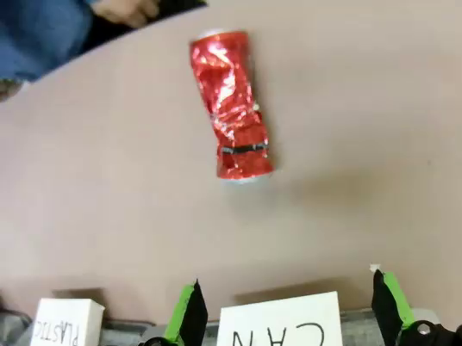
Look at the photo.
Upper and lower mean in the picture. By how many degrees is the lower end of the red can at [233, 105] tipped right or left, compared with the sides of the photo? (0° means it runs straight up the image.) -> 13° right
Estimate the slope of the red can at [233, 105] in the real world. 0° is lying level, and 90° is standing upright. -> 2°
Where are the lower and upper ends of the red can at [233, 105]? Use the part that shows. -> [251, 178] and [216, 32]
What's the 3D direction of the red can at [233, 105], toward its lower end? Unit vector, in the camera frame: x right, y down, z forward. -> [0.25, 0.95, 0.16]
